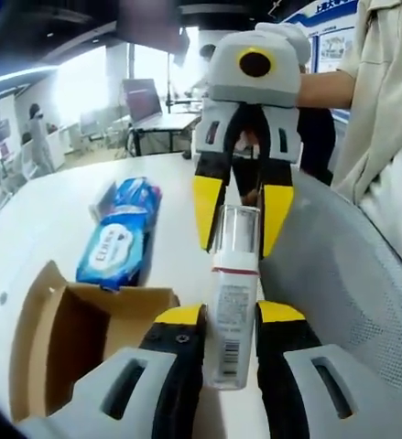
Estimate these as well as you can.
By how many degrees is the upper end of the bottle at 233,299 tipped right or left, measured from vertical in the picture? 5 degrees right
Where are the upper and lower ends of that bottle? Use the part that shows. 239,206 and 225,390
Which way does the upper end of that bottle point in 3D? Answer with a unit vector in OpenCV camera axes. (0.13, -0.94, 0.31)
